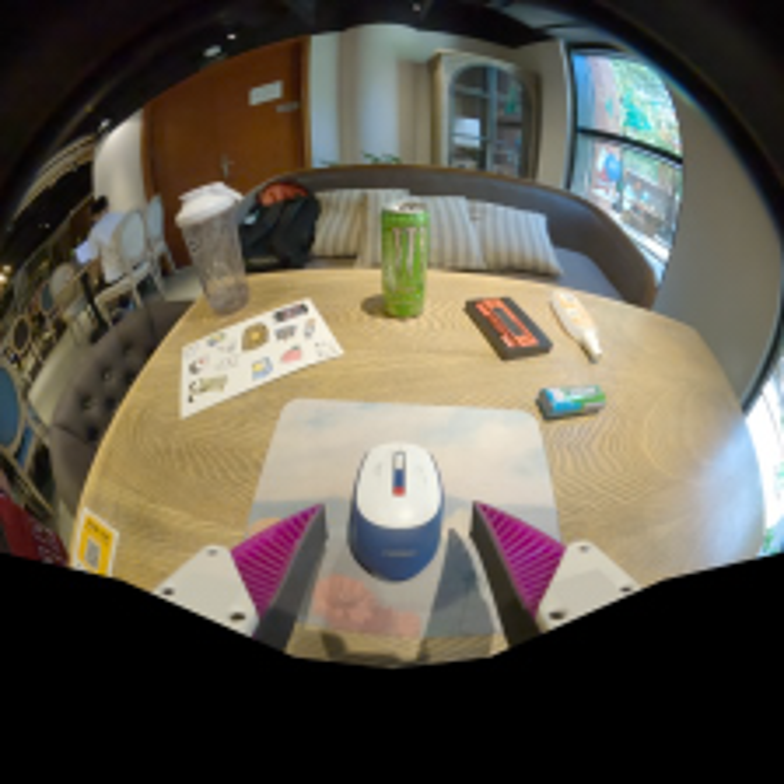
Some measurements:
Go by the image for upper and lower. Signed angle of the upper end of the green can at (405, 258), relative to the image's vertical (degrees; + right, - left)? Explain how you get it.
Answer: Ends: upper (406, 201); lower (403, 316)
Result: 1
